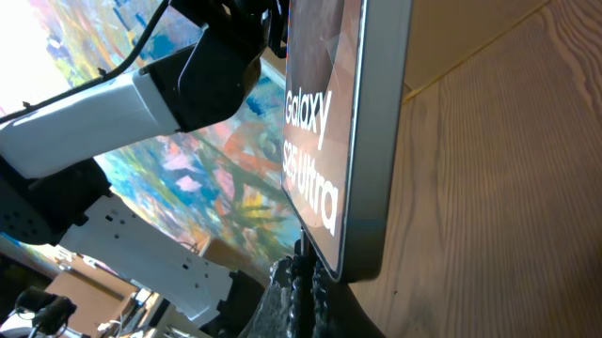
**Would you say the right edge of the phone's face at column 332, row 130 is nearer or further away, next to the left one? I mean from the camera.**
nearer

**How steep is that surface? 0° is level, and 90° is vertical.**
35°

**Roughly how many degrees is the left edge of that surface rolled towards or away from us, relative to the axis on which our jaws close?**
away from us by 78°

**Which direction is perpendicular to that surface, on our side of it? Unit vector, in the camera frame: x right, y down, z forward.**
x=-0.98, y=-0.03, z=-0.21

